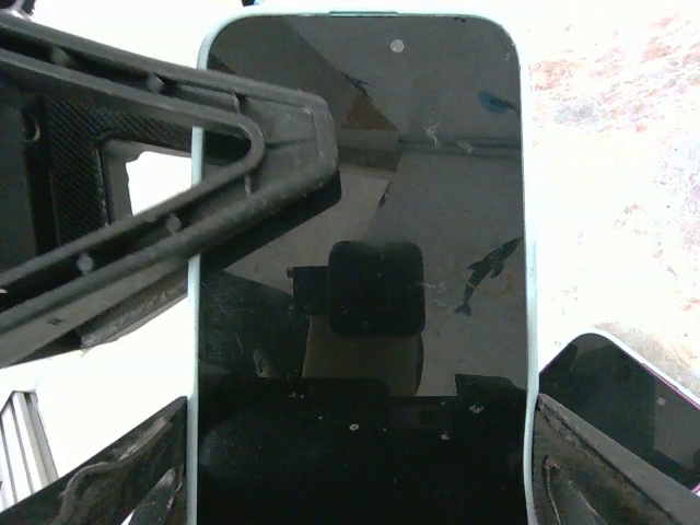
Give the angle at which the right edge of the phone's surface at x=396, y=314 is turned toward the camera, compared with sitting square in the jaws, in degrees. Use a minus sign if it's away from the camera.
-2
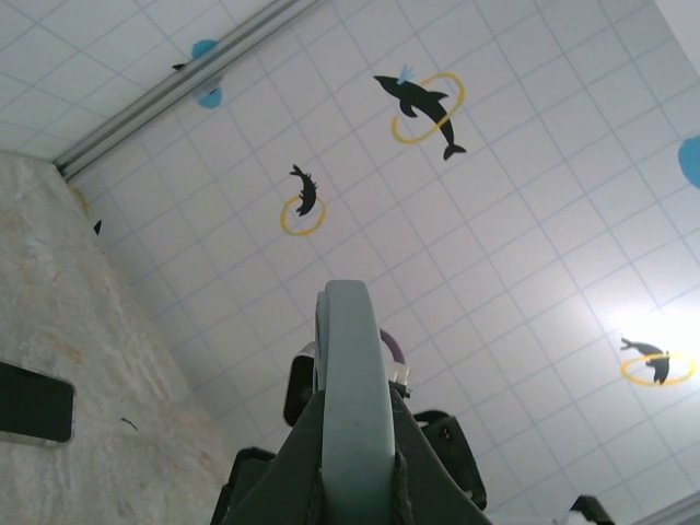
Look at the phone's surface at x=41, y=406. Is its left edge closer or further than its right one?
closer
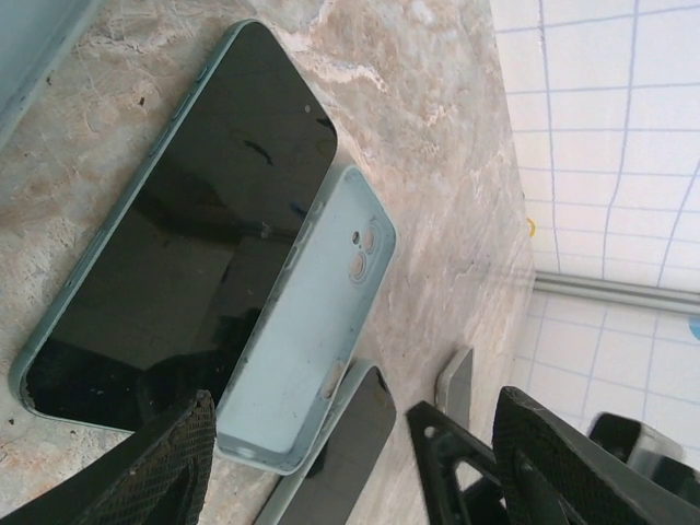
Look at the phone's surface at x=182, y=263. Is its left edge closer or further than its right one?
closer
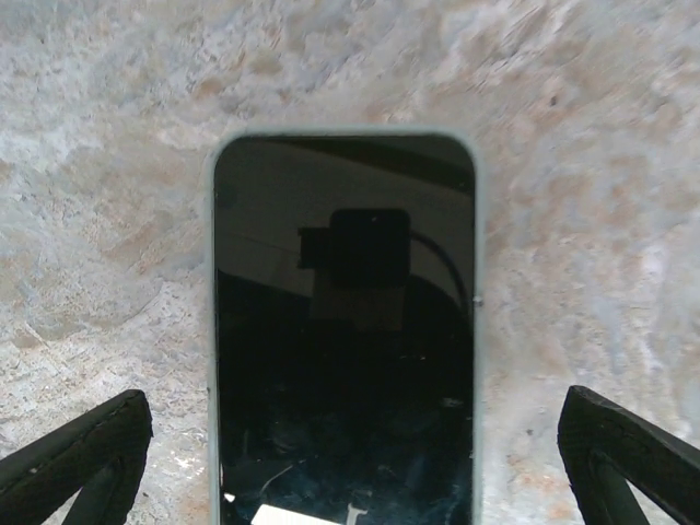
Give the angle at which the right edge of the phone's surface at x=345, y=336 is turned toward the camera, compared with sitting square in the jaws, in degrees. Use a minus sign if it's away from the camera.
1
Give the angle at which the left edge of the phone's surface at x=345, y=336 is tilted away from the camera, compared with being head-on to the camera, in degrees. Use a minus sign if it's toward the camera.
2
